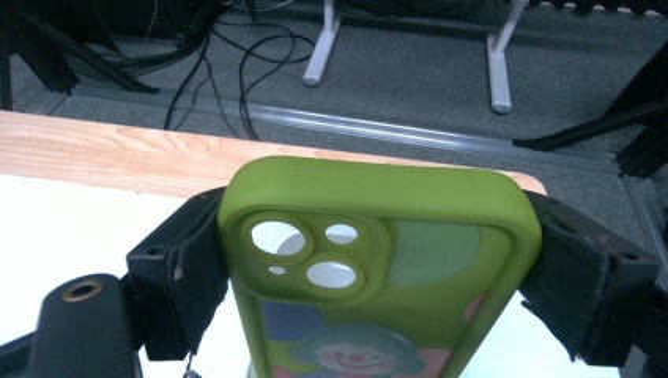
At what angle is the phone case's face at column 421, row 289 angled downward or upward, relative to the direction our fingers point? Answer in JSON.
{"direction": "down", "degrees": 18}

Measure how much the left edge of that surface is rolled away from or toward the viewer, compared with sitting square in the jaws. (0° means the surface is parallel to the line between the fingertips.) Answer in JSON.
{"direction": "away", "degrees": 3}

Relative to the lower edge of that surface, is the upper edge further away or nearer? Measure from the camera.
nearer

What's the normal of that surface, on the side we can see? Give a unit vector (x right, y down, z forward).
[-0.05, 0.59, -0.81]

